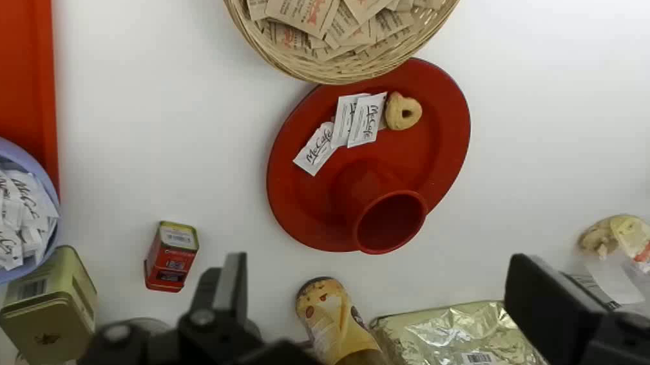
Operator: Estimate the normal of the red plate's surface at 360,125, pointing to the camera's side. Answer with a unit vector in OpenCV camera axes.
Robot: [0.37, 0.48, -0.80]
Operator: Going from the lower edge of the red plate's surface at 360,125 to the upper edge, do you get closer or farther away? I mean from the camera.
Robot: closer
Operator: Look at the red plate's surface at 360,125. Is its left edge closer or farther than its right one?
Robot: closer
